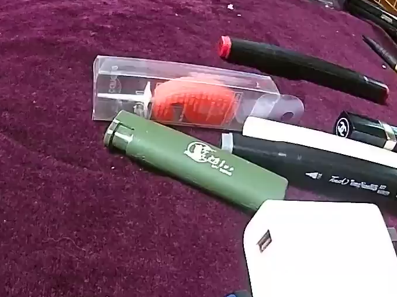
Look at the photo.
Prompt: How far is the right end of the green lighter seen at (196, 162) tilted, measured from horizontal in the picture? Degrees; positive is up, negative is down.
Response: -24

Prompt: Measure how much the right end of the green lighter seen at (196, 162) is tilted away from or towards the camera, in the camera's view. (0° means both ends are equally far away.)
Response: Towards by 3 deg

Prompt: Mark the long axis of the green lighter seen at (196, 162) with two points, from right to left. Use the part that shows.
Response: (281, 202) and (108, 125)

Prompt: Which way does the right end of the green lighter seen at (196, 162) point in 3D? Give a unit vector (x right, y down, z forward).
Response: x=0.92, y=0.39, z=-0.07

